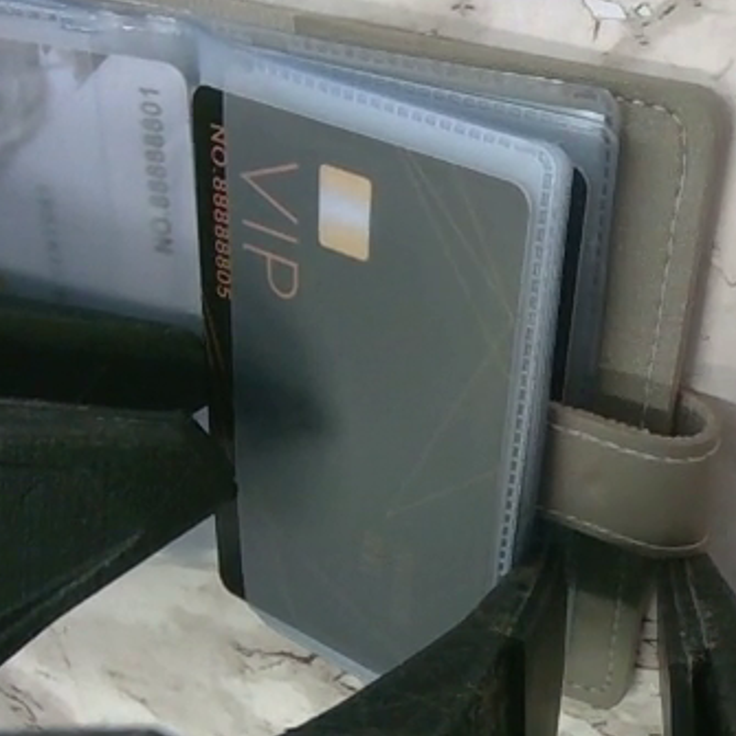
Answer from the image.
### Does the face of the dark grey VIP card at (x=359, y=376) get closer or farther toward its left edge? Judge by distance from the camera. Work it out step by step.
Normal (right, down, forward): [-0.61, 0.31, -0.73]
Result: farther

